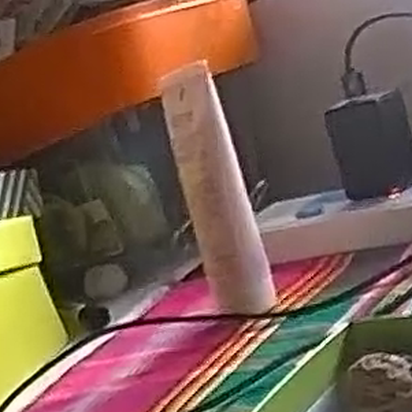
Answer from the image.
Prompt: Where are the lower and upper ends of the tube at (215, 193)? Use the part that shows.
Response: (251, 318) and (182, 68)

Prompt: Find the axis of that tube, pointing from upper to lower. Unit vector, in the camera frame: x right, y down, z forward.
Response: (0.30, 0.95, 0.09)

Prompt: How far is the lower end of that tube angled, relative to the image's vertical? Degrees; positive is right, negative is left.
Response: 15

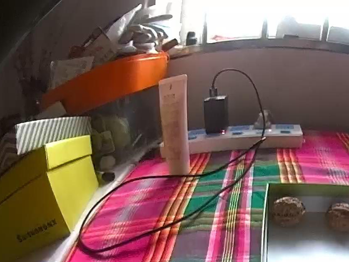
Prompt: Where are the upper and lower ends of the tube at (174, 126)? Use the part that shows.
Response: (172, 76) and (180, 176)

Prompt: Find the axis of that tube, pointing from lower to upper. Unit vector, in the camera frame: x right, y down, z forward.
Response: (-0.16, -0.98, -0.12)

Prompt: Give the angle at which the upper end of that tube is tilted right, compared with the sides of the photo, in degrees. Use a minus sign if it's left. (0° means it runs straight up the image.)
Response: -5

